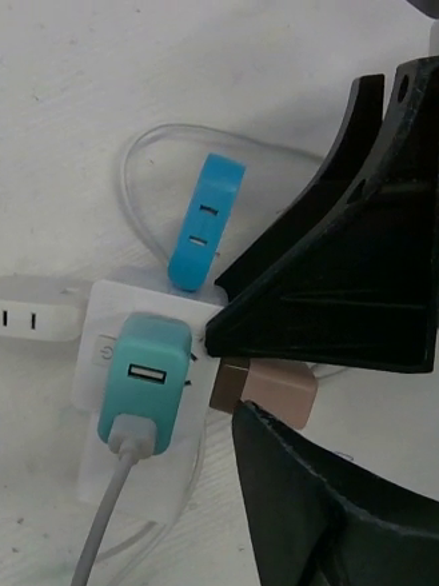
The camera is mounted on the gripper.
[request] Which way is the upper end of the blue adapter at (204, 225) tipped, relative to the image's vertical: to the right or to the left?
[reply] to the right
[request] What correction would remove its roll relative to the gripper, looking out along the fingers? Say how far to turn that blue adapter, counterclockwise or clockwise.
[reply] turn it counterclockwise by 21°
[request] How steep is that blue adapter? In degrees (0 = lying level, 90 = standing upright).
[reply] 20°
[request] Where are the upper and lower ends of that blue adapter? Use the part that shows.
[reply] (229, 158) and (180, 290)
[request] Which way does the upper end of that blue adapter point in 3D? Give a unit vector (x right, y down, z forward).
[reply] (0.35, -0.92, -0.15)
